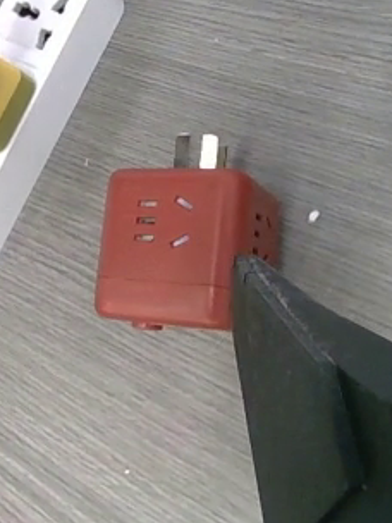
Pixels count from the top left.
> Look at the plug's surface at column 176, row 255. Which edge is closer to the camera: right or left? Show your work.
Normal (right, down, forward): x=-0.36, y=-0.14, z=-0.92
Result: the right edge
